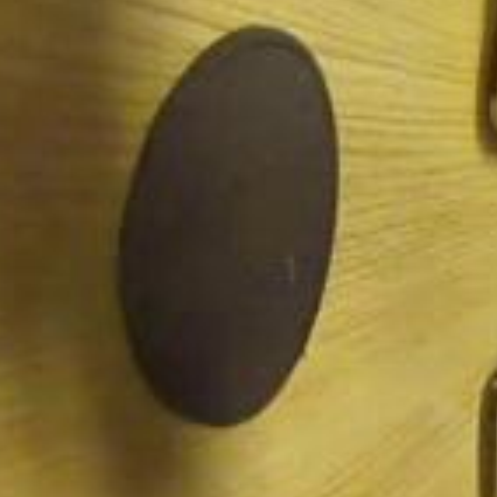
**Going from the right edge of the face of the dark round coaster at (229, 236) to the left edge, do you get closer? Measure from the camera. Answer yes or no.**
Yes.

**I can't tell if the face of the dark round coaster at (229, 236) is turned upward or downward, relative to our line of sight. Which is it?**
Downward.

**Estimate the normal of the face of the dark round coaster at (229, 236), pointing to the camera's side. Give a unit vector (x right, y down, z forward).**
[0.84, 0.19, -0.51]

